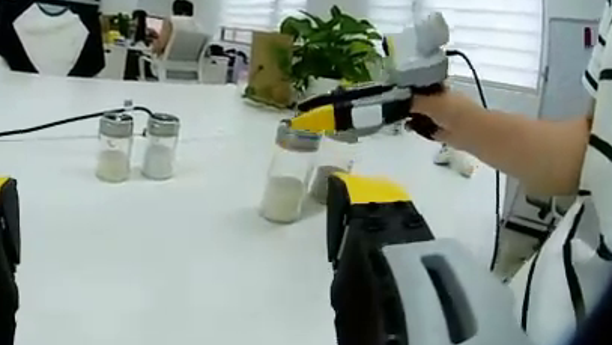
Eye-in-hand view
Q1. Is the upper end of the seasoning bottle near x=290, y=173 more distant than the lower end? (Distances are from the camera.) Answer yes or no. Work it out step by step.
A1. Ends: upper x=300, y=122; lower x=277, y=222
Axis, lower to upper (right, down, forward): (0.19, -0.90, -0.39)
Result: No

